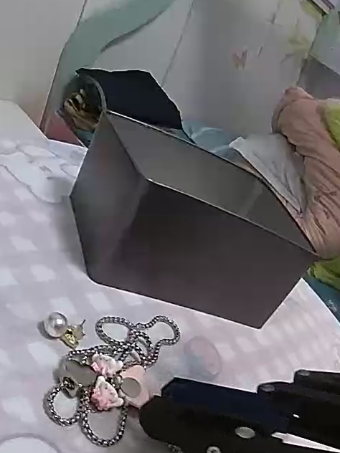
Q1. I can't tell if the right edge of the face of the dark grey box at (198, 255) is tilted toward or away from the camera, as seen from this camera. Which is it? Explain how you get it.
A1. Normal (right, down, forward): [0.28, 0.57, -0.77]
Result: away

